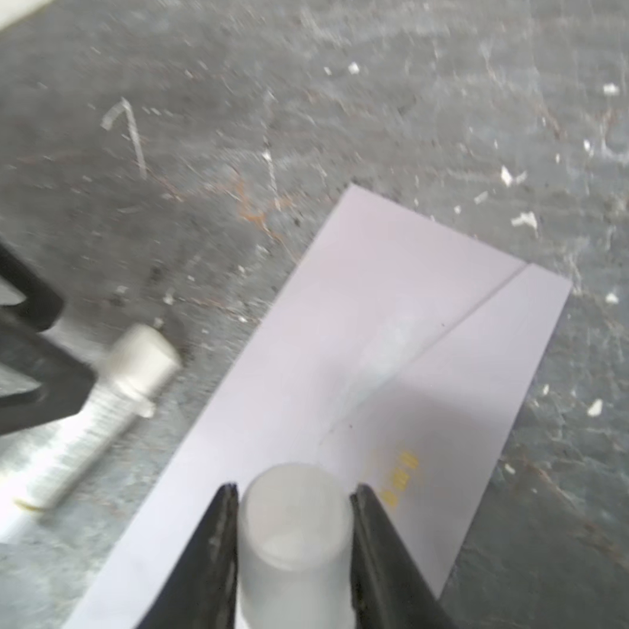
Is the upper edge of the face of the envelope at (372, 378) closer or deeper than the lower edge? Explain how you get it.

Normal (right, down, forward): x=-0.12, y=-0.33, z=-0.94
Result: Deeper.

